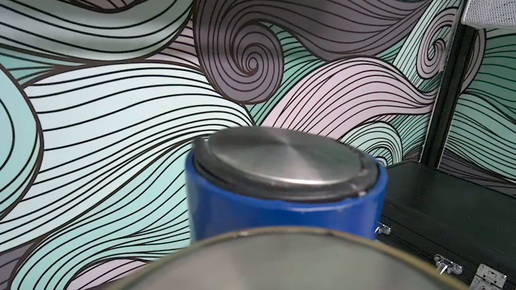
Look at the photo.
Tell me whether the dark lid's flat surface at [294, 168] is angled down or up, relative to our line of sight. Up
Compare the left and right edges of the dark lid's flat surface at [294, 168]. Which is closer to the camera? Left
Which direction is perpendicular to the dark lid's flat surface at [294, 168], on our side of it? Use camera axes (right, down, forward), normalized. x=0.08, y=-0.92, z=-0.39
